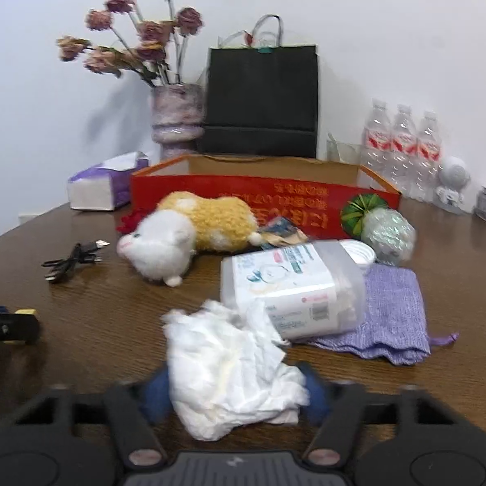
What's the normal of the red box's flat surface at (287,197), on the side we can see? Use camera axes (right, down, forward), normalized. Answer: x=-0.16, y=0.41, z=-0.90
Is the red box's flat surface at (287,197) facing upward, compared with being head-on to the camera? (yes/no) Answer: No.
